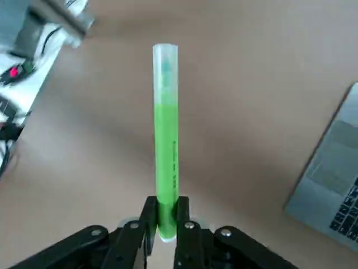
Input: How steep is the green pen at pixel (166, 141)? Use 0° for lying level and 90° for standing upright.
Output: 9 deg
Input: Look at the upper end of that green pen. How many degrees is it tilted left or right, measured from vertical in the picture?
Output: 1 deg left
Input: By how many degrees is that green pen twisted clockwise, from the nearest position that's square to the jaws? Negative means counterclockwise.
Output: 0
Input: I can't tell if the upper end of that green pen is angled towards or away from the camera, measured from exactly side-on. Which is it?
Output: Towards
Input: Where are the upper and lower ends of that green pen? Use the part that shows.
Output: (165, 43) and (167, 241)
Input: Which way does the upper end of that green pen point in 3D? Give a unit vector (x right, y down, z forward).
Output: [0.00, -0.99, -0.14]
